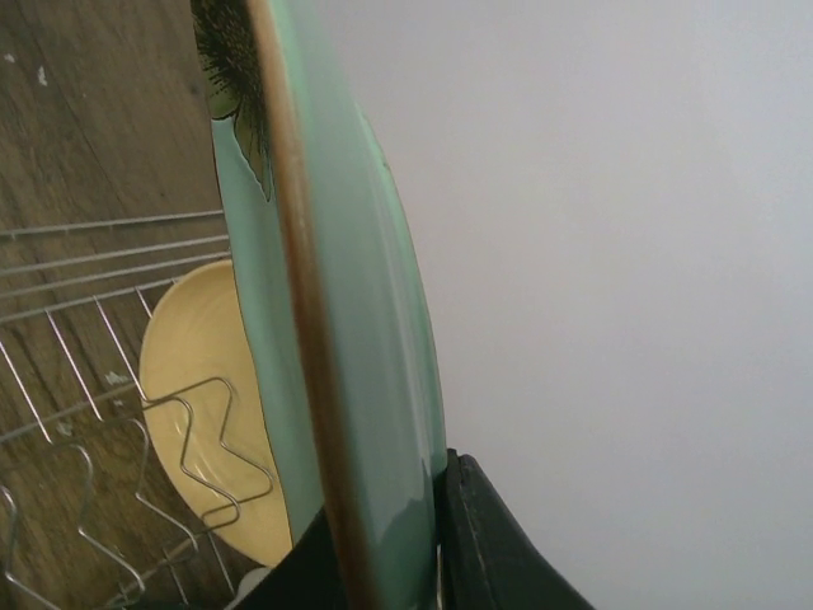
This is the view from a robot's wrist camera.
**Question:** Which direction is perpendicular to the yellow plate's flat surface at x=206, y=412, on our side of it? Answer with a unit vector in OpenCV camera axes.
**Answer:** [-0.23, 0.18, -0.96]

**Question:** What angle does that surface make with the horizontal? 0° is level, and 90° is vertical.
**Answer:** 76°

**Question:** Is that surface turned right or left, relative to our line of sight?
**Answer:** Left

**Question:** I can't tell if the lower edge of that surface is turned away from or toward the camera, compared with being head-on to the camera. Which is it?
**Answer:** Away

